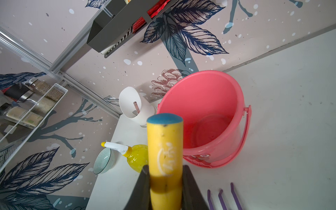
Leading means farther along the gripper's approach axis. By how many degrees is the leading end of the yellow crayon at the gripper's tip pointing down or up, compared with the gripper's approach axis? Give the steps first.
Ends: upper column 165, row 113; lower column 165, row 209
Axis, lower to upper (right, down, forward): x=0.00, y=-1.00, z=-0.05
Fingers: x=0.01, y=-0.45, z=0.89
Result: up by 66 degrees
